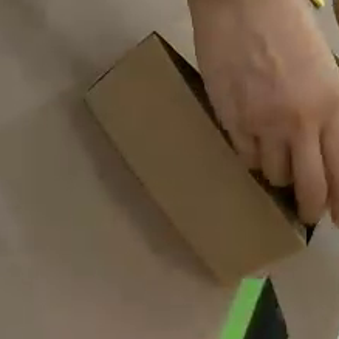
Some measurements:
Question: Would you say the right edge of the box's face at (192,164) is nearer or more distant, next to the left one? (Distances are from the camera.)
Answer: nearer

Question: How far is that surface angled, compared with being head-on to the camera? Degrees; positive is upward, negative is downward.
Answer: -28

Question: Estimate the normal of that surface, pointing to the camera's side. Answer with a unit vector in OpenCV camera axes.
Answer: x=-0.46, y=0.44, z=-0.77

